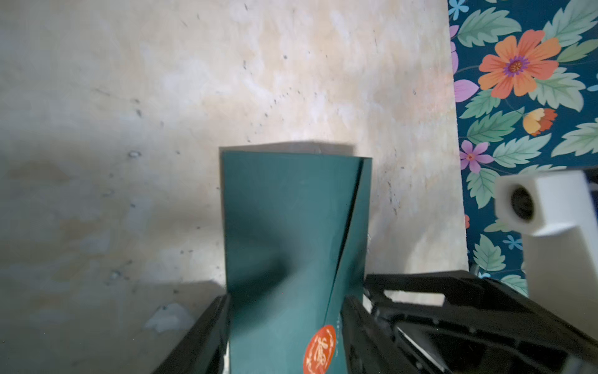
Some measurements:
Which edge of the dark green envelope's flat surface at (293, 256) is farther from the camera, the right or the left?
Right.
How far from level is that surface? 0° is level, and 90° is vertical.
3 deg.
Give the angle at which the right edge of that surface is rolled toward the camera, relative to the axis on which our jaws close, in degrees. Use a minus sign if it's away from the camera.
-36
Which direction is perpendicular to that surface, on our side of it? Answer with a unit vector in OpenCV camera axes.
(0.62, -0.02, -0.79)
